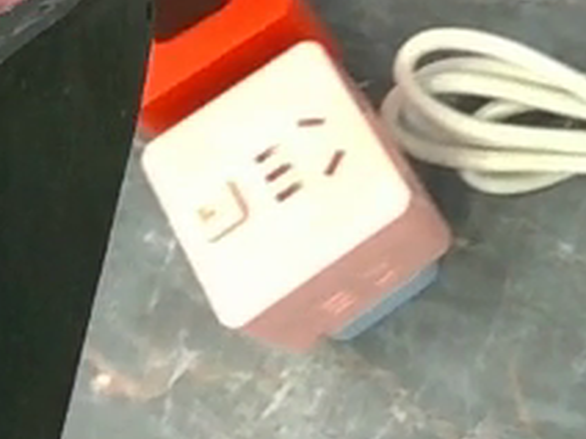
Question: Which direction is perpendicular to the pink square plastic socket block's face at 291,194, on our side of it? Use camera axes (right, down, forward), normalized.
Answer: x=-0.30, y=-0.20, z=-0.93

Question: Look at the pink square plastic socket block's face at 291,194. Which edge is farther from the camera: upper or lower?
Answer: Upper

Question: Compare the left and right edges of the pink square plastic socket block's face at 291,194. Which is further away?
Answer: Left

